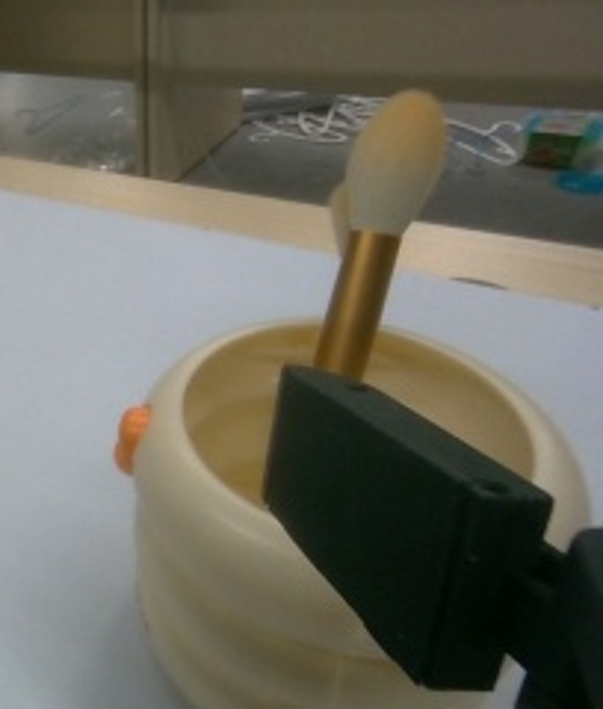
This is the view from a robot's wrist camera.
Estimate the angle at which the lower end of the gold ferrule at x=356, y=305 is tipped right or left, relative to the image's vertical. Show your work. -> Ends: lower x=335, y=373; upper x=377, y=233
Result: 17° left
